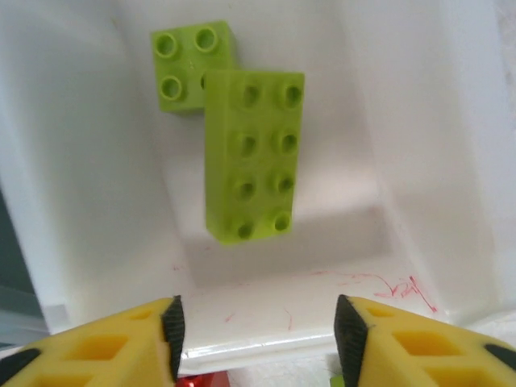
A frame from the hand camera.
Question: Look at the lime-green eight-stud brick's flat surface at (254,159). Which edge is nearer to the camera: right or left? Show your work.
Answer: Normal (right, down, forward): [0.44, 0.18, -0.88]
Result: Left

